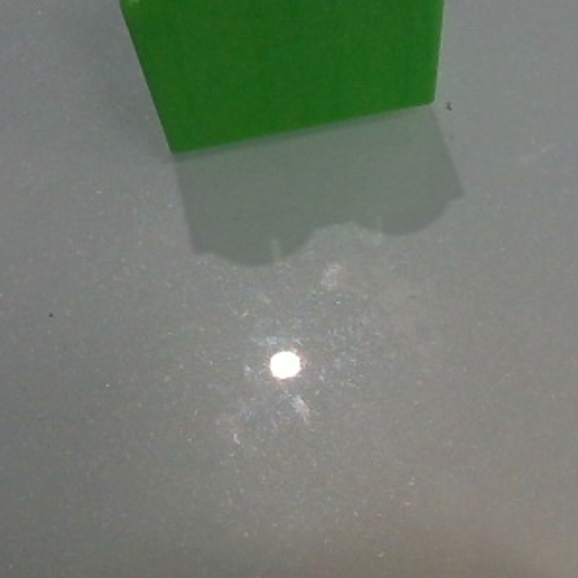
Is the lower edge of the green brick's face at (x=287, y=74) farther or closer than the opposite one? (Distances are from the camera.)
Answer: farther
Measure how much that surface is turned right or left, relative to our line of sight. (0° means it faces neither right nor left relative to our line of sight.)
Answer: 11° right
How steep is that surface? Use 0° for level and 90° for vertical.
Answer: 85°
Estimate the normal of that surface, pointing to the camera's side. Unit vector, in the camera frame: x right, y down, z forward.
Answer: (0.14, 0.86, -0.48)
